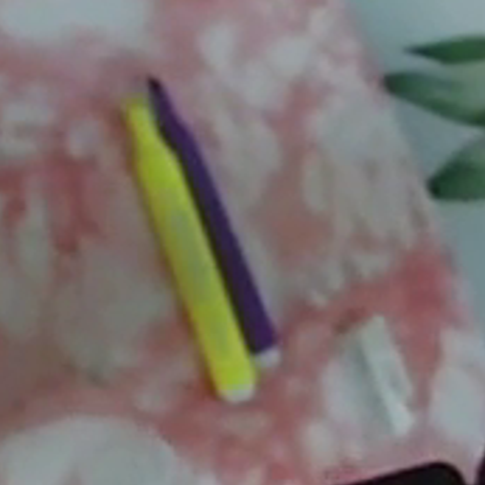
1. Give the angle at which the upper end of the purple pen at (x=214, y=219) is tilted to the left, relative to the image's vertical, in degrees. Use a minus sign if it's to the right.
22
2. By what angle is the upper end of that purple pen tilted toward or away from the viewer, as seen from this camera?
Away by 1 degree
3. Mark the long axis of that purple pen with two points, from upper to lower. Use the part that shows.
(x=154, y=77) and (x=271, y=361)
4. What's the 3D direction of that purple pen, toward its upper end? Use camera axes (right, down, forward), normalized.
[-0.38, -0.92, -0.01]
